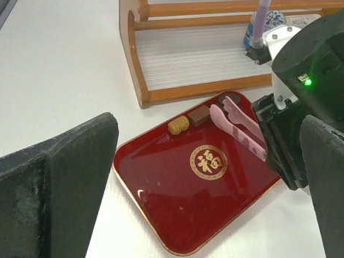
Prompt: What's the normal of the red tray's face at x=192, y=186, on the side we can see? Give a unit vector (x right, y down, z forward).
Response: [0.10, -0.53, -0.84]

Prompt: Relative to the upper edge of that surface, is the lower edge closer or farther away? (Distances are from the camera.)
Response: closer

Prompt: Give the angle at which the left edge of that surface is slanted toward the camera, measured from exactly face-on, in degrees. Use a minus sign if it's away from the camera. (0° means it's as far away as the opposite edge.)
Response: 9

